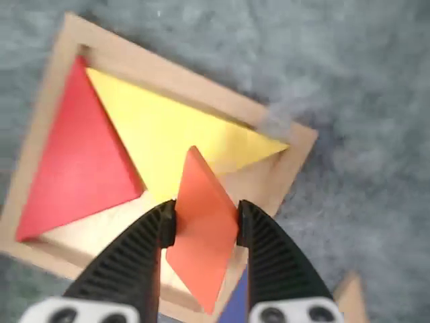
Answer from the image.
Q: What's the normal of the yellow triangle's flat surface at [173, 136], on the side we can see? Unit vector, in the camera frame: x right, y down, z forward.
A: x=-0.01, y=0.23, z=-0.97
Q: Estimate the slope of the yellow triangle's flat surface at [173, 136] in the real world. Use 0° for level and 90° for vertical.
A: 2°
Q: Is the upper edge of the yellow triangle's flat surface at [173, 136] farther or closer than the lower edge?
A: closer
